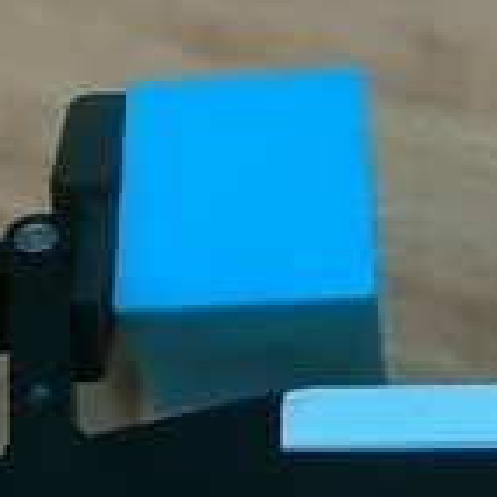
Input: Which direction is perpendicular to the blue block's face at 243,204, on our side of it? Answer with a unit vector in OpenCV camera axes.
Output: x=-0.11, y=-0.46, z=-0.88
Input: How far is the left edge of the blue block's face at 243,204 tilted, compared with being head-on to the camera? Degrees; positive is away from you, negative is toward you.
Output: 8
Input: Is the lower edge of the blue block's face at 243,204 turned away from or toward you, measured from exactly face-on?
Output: Toward.
